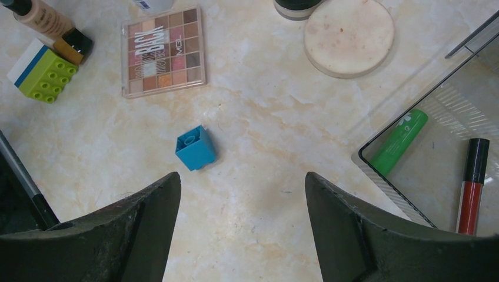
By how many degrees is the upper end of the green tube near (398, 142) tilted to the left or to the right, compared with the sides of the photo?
38 degrees to the right
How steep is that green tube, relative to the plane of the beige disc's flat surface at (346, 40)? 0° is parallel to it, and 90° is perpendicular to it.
3 degrees
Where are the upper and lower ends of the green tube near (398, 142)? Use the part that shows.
(422, 111) and (376, 170)
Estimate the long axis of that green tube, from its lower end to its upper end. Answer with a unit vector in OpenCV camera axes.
[0.59, -0.81, -0.07]
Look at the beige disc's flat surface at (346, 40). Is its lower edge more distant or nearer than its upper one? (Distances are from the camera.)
nearer
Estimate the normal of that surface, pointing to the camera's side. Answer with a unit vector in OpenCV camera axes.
[-0.21, -0.13, -0.97]
